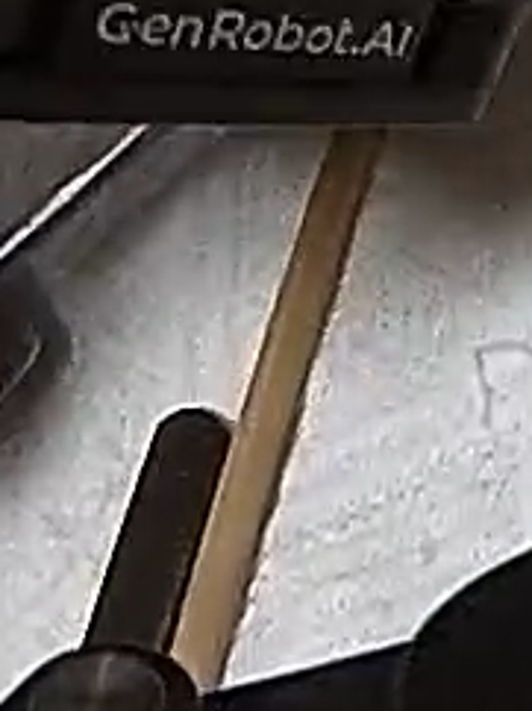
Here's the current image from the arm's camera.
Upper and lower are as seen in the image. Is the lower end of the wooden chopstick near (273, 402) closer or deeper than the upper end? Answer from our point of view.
closer
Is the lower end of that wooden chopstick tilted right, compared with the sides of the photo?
no
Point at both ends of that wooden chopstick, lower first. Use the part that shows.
(195, 674) and (361, 130)
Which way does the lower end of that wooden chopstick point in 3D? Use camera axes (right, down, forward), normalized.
x=-0.32, y=0.92, z=-0.21
